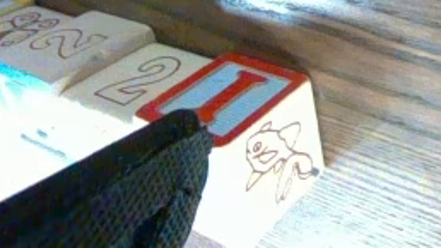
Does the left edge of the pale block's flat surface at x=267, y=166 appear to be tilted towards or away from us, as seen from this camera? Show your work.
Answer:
Normal (right, down, forward): x=0.69, y=0.32, z=-0.65
Result: Towards us.
